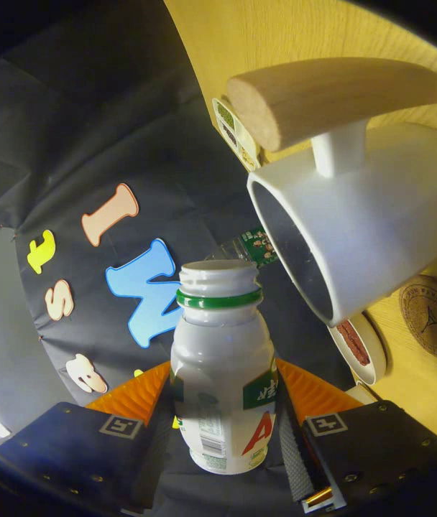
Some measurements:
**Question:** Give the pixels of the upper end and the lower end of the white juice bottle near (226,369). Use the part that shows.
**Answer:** (218,260) and (235,474)

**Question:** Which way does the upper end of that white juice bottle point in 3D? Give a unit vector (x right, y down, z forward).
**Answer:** (-0.06, -1.00, 0.08)

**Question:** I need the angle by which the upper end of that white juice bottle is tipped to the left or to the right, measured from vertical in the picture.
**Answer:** to the left by 5°

